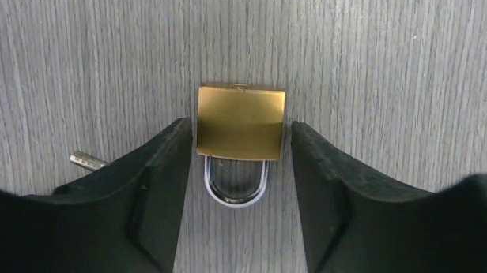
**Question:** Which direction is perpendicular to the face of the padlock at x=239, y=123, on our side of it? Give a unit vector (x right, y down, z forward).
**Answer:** [-0.06, 0.31, -0.95]

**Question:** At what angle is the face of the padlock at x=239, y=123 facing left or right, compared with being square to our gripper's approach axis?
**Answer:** Left by 4°.

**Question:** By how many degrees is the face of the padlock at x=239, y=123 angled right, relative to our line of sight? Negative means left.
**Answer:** -4

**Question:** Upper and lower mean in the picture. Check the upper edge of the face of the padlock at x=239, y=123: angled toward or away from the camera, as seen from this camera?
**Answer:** Toward.

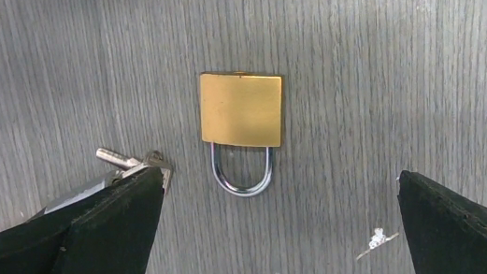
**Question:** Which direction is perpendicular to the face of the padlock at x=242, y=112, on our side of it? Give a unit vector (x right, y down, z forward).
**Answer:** [-0.27, 0.25, -0.93]

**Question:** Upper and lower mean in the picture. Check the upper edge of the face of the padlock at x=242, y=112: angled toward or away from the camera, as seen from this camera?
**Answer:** Toward.

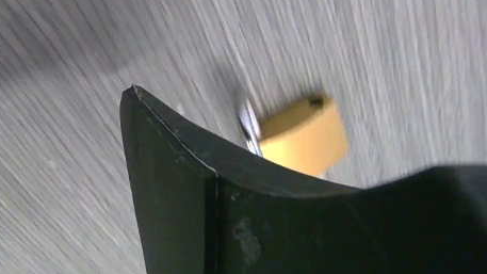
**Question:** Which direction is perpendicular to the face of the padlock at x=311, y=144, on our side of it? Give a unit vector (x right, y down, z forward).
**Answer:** [0.57, 0.52, -0.64]

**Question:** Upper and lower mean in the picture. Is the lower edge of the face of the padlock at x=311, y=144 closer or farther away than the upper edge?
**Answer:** Farther away.

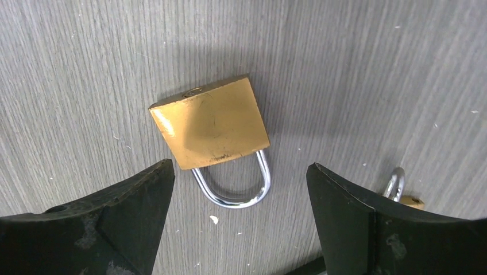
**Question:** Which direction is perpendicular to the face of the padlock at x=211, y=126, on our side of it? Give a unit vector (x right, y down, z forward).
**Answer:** [-0.02, 0.48, -0.88]

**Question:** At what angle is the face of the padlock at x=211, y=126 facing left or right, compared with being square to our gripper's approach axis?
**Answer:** Left by 1°.

